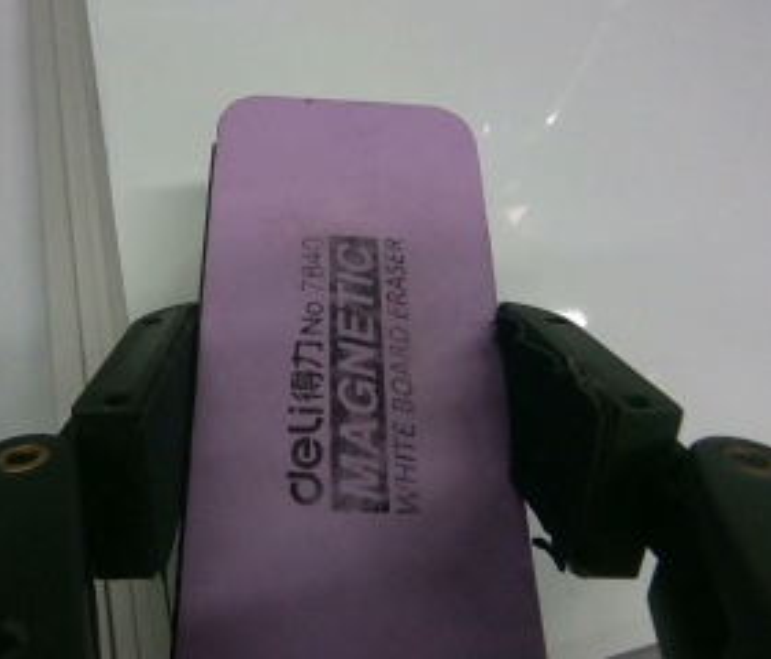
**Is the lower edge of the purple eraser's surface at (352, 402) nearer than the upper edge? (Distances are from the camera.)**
Yes.

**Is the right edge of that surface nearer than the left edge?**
No.

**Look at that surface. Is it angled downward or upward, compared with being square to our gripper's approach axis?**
Up.

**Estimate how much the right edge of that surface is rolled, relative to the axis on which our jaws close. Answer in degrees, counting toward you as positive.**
-4

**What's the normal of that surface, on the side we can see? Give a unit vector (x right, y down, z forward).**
x=0.22, y=-0.37, z=-0.90

